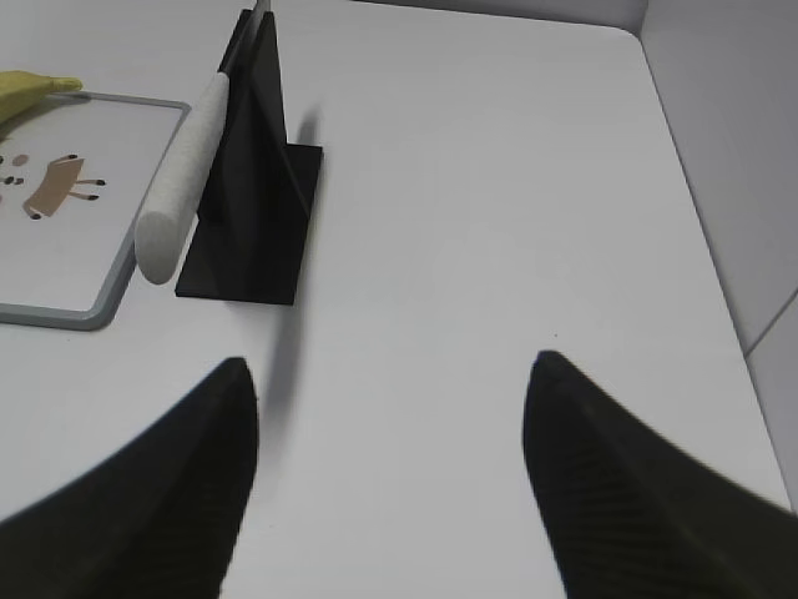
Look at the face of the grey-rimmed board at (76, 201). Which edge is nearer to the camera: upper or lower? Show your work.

Normal (right, down, forward): [0.07, -0.57, -0.82]
Result: the lower edge

